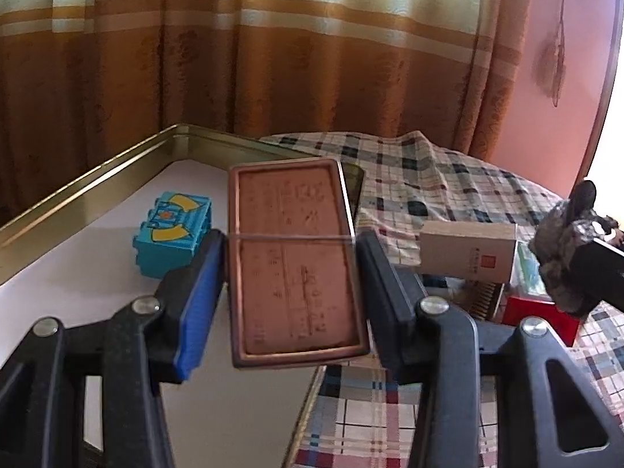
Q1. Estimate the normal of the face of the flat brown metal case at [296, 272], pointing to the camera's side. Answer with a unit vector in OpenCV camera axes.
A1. x=0.06, y=-0.41, z=-0.91

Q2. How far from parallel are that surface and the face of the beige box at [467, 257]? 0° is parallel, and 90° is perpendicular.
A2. 63 degrees

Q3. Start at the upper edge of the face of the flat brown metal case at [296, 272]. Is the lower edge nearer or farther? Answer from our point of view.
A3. nearer

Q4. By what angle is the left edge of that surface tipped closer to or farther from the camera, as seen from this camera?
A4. closer to the camera by 1 degree

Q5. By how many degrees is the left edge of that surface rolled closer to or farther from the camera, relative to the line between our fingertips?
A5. farther from the camera by 1 degree

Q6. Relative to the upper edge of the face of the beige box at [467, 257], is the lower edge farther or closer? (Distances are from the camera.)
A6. farther

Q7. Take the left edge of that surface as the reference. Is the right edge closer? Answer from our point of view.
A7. yes

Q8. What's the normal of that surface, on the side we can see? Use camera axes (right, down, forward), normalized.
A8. x=-0.53, y=0.44, z=-0.73

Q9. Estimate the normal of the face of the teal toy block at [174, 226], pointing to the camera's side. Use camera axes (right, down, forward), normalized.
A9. x=0.15, y=-0.78, z=-0.60

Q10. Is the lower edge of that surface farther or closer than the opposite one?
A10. closer

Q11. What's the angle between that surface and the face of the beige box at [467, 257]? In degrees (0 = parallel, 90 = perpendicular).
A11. 90 degrees

